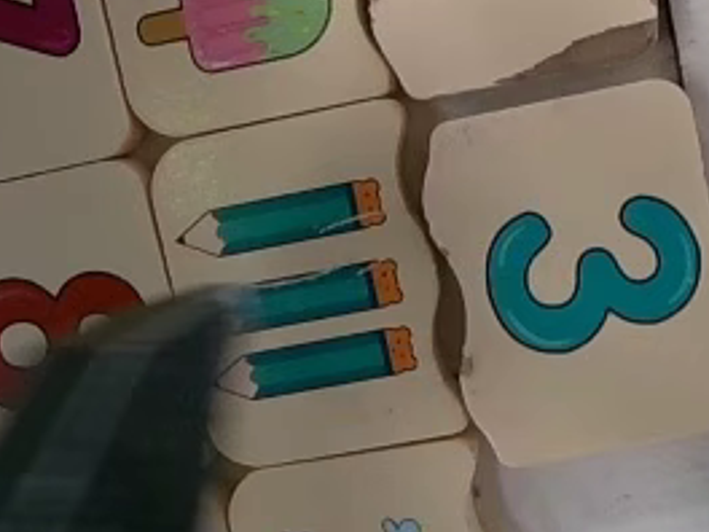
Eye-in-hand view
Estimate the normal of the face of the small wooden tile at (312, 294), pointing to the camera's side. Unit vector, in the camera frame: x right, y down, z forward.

x=-0.19, y=0.17, z=-0.97

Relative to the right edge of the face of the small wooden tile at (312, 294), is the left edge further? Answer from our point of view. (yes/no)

Yes.

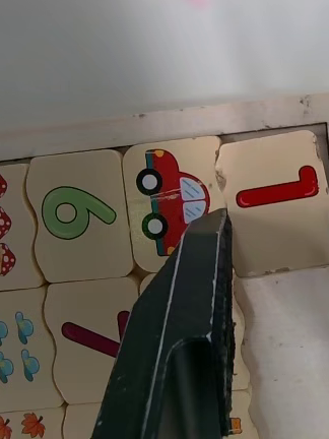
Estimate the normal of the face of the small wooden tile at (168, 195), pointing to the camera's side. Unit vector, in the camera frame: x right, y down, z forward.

x=-0.26, y=0.12, z=-0.96

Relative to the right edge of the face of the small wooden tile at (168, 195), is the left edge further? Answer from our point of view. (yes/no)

Yes.

